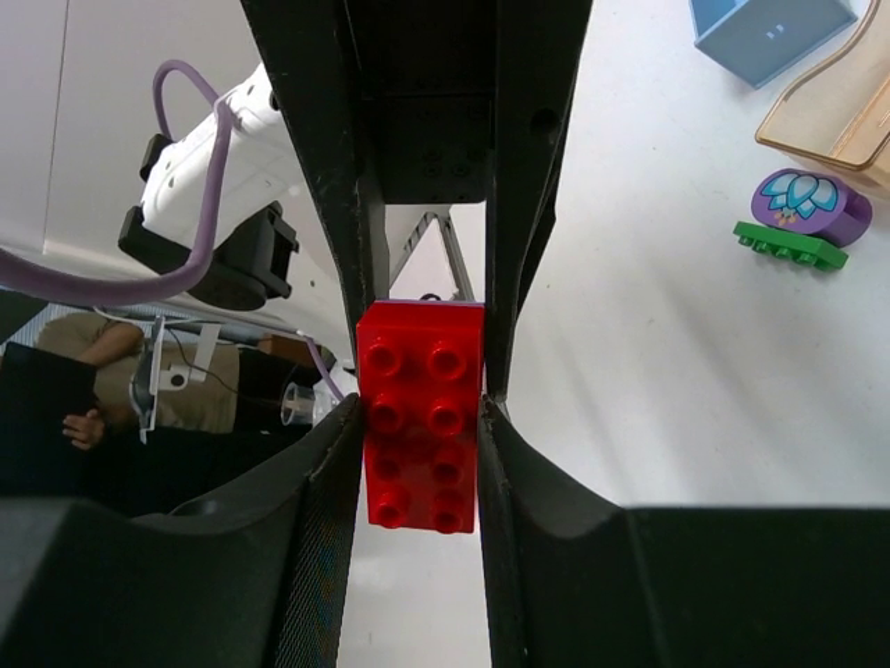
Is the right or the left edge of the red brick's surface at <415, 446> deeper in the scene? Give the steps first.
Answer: Normal (right, down, forward): [-0.07, 0.35, -0.93]
Result: the left edge
